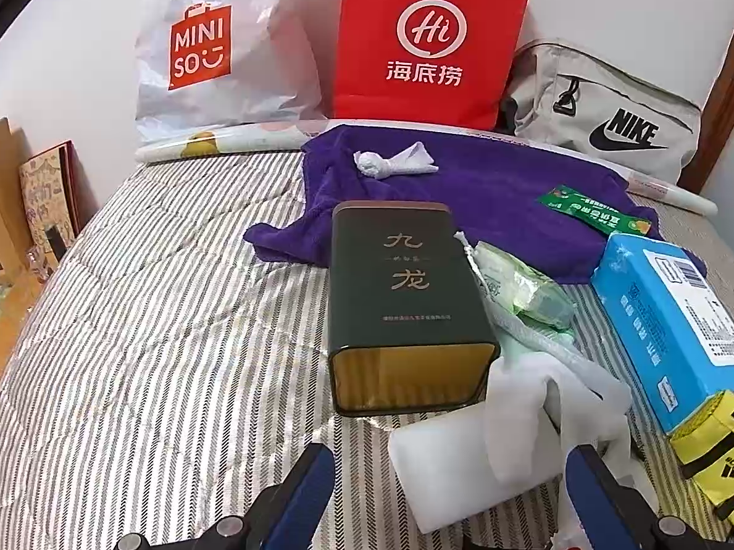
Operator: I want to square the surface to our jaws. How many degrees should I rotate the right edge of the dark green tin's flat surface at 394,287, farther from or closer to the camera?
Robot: Turn it closer to the camera by 10°
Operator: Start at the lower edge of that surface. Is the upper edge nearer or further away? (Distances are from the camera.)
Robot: Further away
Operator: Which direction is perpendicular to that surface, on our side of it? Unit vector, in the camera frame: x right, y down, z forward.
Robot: x=0.02, y=-0.74, z=-0.67
